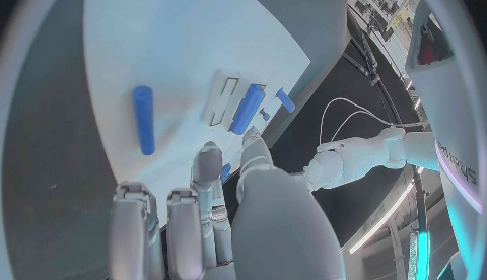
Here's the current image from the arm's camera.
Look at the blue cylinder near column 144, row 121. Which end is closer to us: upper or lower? the upper end
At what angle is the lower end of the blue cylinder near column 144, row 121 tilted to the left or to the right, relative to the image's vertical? 7 degrees to the right
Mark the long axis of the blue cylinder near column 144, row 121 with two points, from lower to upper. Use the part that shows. column 149, row 155 and column 141, row 86
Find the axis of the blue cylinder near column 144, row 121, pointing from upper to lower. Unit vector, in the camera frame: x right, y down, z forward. [-0.40, 0.66, 0.63]
